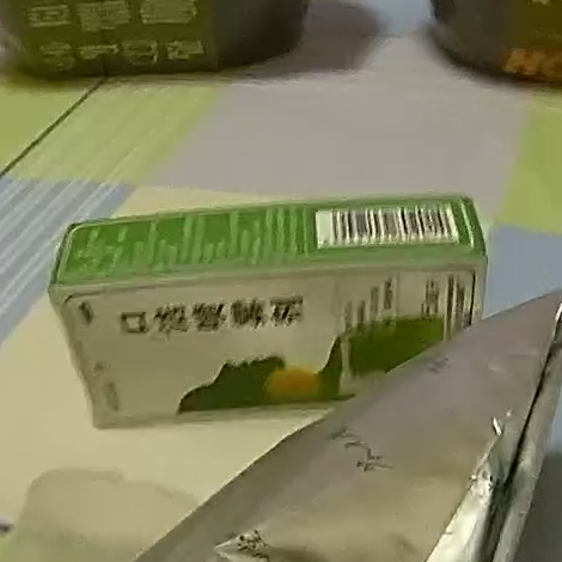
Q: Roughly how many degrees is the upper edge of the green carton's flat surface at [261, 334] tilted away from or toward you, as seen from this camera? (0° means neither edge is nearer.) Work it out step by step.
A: Normal (right, down, forward): (0.01, 0.59, -0.81)
Result: Toward me by 39 degrees
